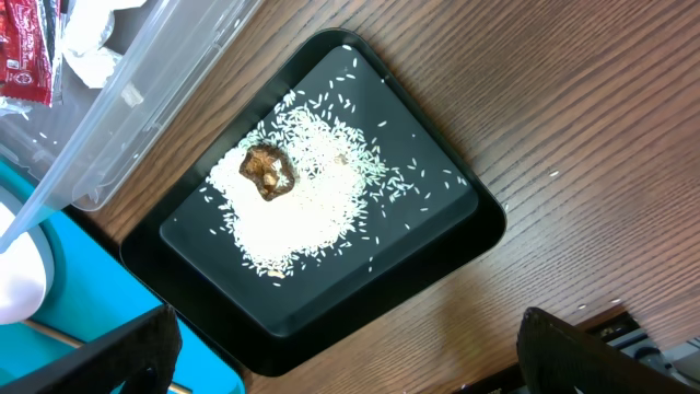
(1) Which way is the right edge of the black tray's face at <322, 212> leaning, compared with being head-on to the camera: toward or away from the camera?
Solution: toward
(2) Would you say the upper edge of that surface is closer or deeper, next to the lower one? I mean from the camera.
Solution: closer
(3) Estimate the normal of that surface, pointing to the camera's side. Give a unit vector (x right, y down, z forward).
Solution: x=-0.12, y=0.40, z=-0.91
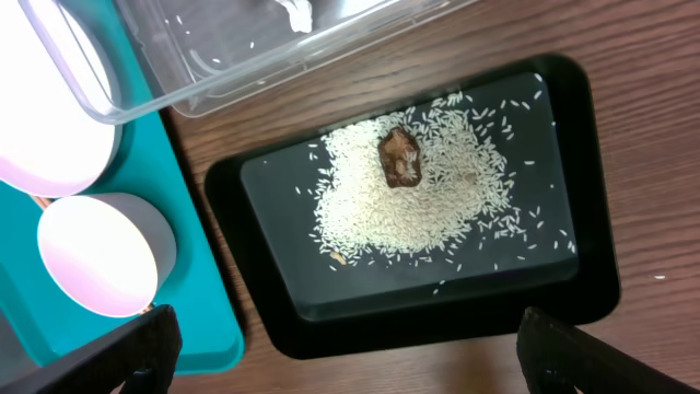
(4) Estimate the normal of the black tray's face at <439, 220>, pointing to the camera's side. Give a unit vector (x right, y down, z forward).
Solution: x=-0.20, y=0.32, z=-0.93
